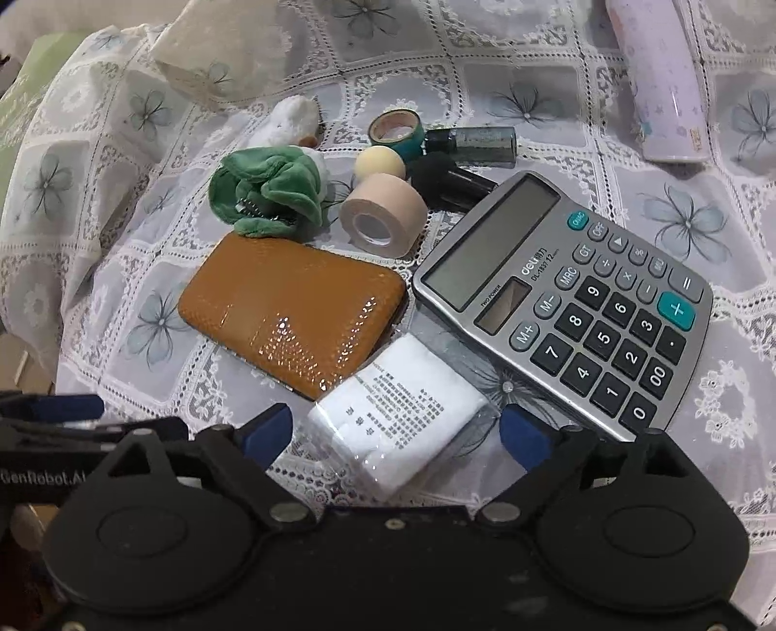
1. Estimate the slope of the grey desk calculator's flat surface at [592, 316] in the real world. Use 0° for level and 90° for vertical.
2 degrees.
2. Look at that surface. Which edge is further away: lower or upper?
Upper.
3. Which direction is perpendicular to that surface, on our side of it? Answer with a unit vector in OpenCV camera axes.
[-0.22, -0.50, -0.84]
